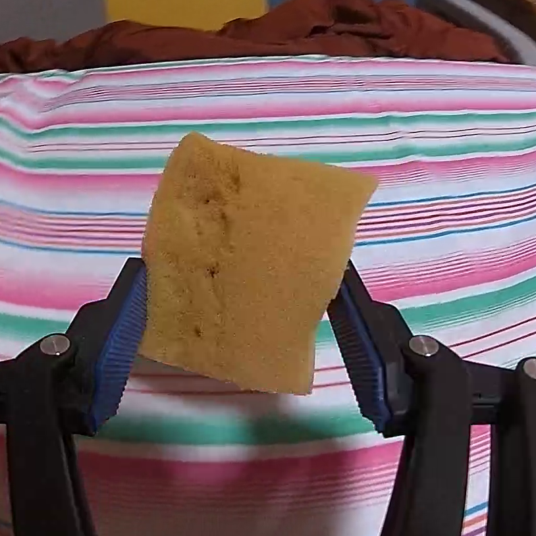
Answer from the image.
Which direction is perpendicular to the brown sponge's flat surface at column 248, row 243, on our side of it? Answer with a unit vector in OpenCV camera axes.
[-0.25, -0.08, -0.96]

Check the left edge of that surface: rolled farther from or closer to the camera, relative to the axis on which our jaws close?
farther

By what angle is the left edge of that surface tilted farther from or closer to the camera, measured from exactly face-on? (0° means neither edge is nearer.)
farther by 18 degrees

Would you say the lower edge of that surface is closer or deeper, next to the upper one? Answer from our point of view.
closer

